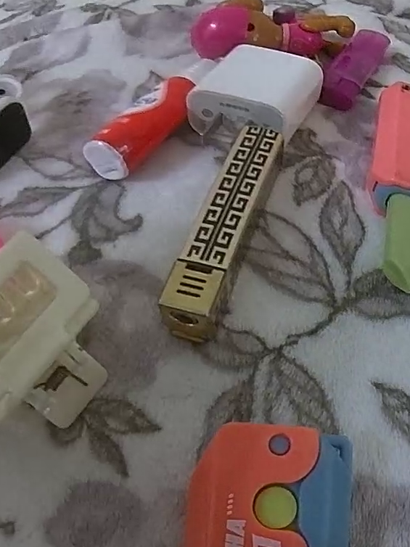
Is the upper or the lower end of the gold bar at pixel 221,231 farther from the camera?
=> upper
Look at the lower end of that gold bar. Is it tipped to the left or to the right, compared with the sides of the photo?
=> left
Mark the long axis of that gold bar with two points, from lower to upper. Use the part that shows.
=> 179,337 and 267,128
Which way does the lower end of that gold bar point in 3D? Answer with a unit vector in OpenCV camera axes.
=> (-0.31, 0.83, -0.47)
